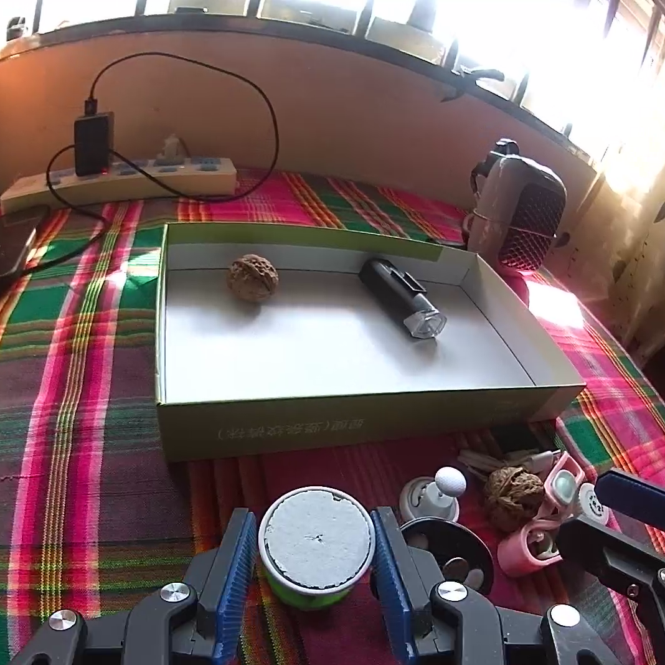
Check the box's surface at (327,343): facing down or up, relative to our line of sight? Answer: Up.
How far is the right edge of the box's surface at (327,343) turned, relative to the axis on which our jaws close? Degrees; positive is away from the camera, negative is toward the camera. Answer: 12
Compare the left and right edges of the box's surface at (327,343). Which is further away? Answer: The right edge.
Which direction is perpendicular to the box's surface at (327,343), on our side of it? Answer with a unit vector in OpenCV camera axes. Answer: (0.26, -0.75, -0.61)
